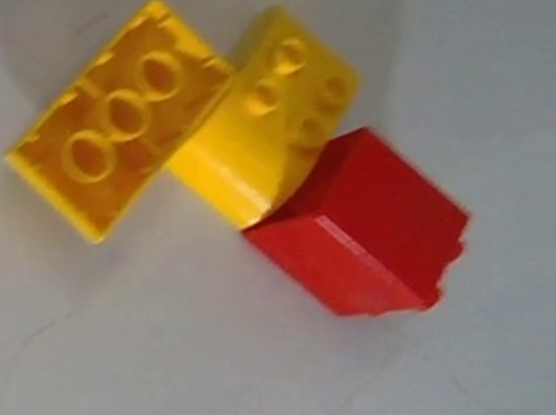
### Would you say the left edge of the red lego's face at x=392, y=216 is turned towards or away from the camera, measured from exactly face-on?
towards

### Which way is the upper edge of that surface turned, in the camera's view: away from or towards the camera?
away

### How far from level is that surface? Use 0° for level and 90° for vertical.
2 degrees

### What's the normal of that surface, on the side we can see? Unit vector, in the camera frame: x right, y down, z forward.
x=0.58, y=-0.22, z=-0.78

